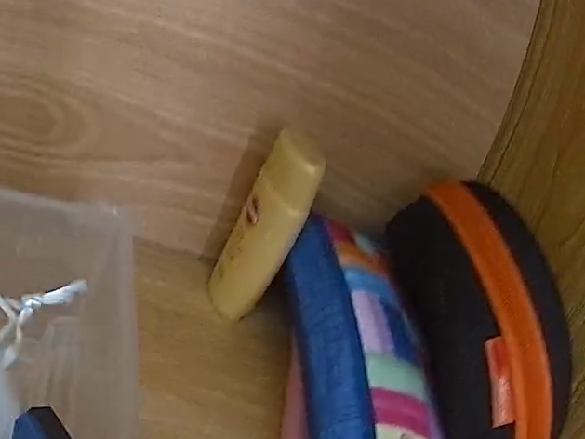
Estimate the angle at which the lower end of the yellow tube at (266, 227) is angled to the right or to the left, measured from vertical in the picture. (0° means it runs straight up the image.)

25° to the left

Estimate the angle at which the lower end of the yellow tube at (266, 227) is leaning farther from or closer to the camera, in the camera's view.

27° farther from the camera

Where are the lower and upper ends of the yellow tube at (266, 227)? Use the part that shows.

(221, 315) and (305, 136)

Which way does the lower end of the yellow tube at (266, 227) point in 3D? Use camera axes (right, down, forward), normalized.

x=-0.44, y=0.80, z=0.41

